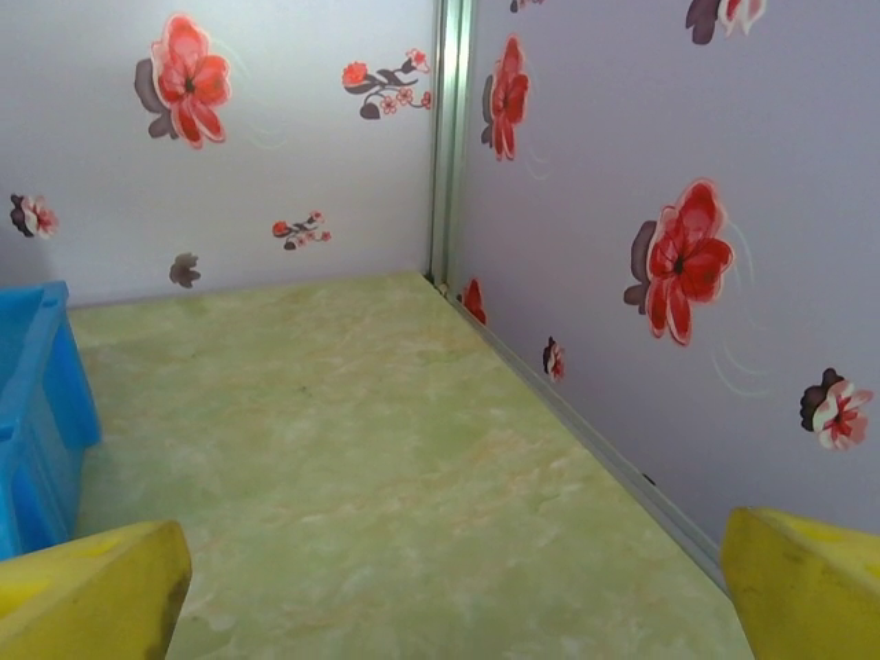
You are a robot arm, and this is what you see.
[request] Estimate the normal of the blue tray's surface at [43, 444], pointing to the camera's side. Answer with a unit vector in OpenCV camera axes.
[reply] [0.89, -0.11, 0.44]
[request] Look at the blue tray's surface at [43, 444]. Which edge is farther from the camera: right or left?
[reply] the right edge
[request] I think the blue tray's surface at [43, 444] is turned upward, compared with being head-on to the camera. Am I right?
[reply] yes
